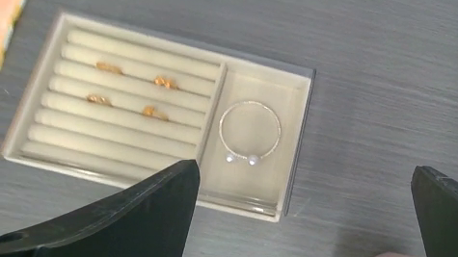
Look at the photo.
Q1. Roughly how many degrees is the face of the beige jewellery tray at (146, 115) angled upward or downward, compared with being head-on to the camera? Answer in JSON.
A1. {"direction": "up", "degrees": 11}

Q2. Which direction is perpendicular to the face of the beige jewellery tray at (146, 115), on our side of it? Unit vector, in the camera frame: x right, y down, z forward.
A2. (-0.01, -0.15, -0.99)

